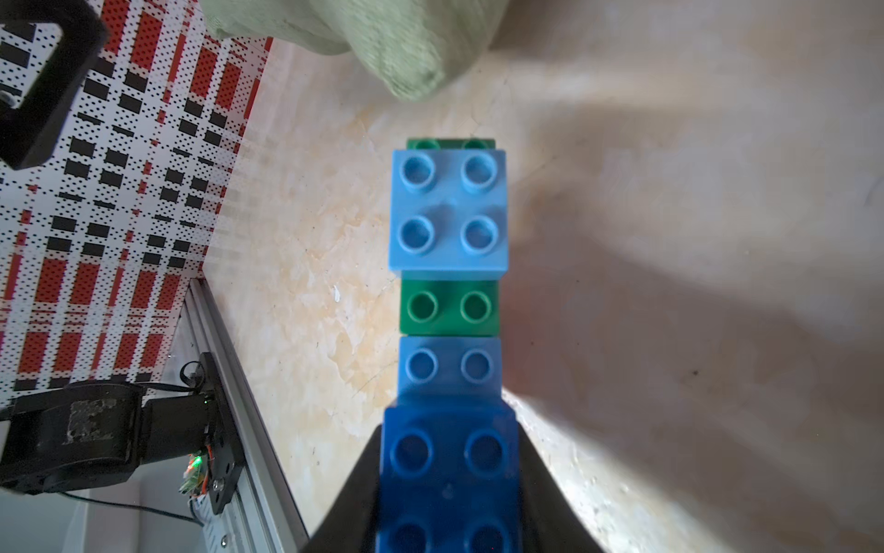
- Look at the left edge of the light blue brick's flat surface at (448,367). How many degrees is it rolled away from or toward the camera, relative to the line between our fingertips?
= 0°
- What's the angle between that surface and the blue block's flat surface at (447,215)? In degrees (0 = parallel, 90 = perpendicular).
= 7°
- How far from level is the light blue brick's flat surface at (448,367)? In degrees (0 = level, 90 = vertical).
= 39°
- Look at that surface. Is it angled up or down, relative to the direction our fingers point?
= Up
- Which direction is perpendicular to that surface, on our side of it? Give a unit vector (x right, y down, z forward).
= x=-0.02, y=-0.24, z=-0.97
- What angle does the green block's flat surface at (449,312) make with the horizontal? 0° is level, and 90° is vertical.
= 36°
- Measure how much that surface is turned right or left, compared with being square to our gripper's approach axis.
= Left by 4°
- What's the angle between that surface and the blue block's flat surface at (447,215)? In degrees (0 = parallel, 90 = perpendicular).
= 3°
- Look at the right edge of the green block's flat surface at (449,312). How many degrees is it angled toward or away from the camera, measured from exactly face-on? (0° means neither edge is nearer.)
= Toward by 2°
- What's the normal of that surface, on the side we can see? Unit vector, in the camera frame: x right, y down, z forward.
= x=-0.06, y=-0.19, z=-0.98
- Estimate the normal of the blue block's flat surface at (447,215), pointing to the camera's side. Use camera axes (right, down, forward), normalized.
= x=-0.07, y=-0.14, z=-0.99
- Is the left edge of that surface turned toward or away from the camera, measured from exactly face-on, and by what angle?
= Away by 3°
